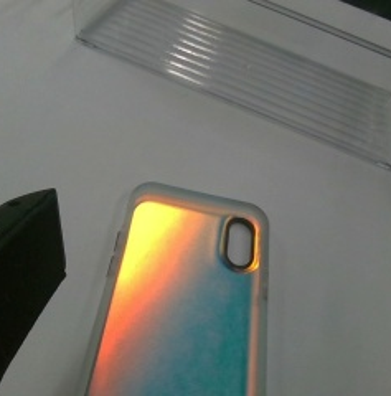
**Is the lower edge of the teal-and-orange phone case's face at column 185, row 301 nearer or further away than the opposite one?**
Nearer

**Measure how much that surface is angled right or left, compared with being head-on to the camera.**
Right by 11°

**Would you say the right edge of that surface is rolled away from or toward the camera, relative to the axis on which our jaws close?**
Away

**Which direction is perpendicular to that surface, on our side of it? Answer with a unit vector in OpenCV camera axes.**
(0.20, -0.54, -0.82)

